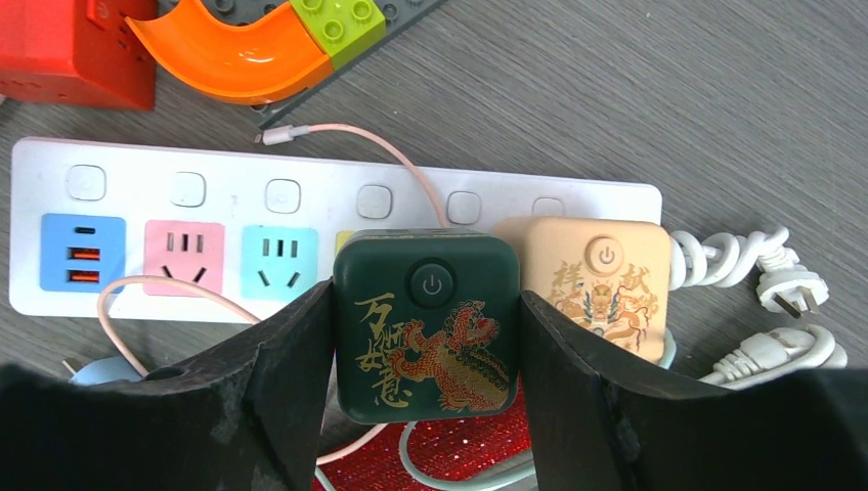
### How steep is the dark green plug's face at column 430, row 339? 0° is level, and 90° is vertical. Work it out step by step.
Normal (right, down, forward): (0.14, 0.03, -0.99)
Up: (0.11, 0.04, -0.99)
Result: 1°

